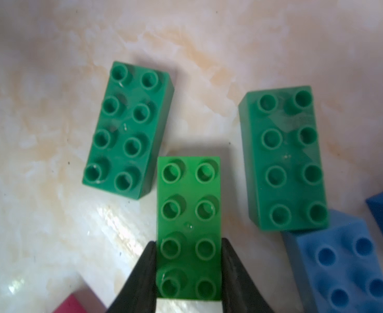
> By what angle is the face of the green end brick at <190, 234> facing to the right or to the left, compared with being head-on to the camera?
Left by 2 degrees.
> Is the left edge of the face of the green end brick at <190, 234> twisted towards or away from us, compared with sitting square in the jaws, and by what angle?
Away by 2 degrees.
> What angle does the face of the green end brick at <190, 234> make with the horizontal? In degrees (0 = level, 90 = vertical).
3 degrees.
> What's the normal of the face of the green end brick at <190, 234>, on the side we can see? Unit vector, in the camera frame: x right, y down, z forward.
(-0.03, -0.12, -0.99)
